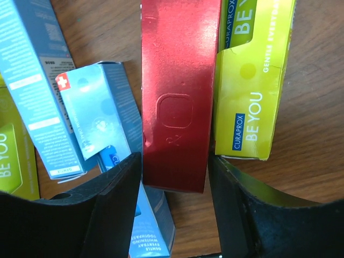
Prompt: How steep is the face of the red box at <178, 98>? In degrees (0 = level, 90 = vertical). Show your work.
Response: Normal (right, down, forward): x=-0.17, y=0.28, z=-0.94
Up: x=-0.20, y=0.29, z=-0.94
Result: 2 deg

